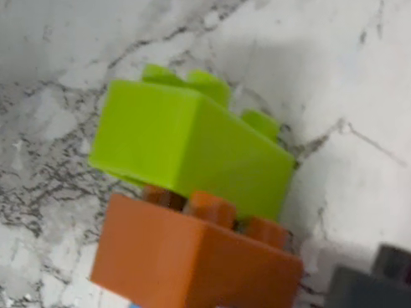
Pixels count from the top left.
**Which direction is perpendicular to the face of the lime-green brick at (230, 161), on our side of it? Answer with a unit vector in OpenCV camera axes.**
[0.57, 0.10, -0.81]

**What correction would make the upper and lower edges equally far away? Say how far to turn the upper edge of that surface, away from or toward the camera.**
turn it 8° away from the camera

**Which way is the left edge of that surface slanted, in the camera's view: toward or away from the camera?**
toward

